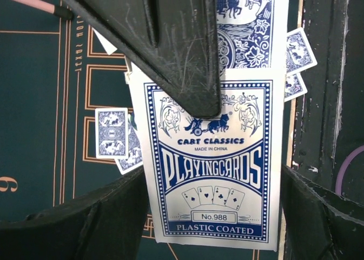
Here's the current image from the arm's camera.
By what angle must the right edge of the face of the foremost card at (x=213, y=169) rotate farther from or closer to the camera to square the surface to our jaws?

Turn it 5° farther from the camera.

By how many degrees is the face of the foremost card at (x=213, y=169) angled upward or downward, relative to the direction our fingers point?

35° upward.

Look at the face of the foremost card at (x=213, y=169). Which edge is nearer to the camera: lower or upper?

The upper edge.

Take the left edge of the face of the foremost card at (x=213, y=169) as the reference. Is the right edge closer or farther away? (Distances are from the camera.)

Closer.

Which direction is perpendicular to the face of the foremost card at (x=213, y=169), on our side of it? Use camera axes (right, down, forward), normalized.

x=-0.27, y=0.22, z=-0.94

